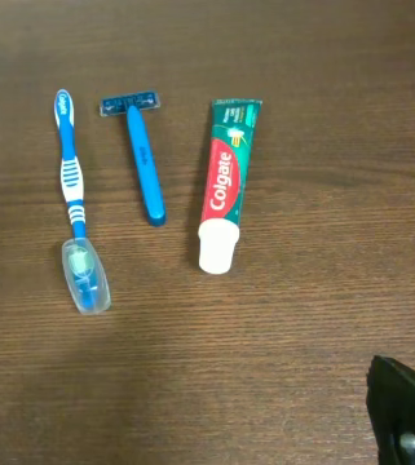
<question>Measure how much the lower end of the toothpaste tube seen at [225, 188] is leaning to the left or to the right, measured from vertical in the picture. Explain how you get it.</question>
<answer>Ends: lower [212, 273]; upper [238, 98]
Result: Left by 8°.</answer>
